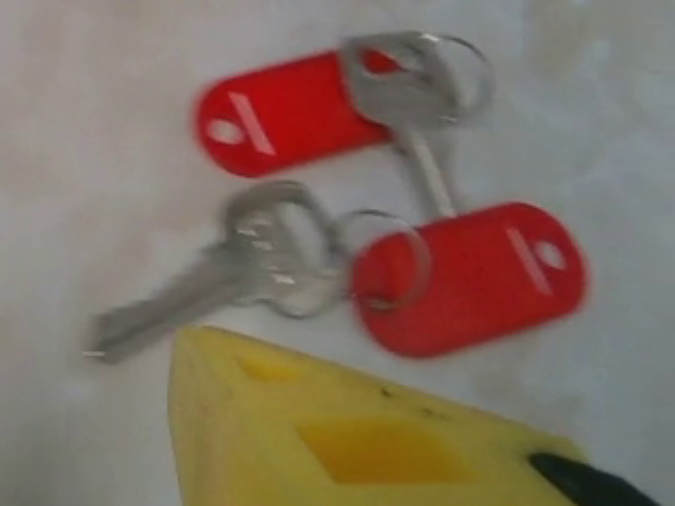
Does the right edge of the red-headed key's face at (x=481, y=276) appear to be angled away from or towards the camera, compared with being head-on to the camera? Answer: away from the camera
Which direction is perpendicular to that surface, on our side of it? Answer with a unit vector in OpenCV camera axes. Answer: [0.42, -0.28, -0.86]
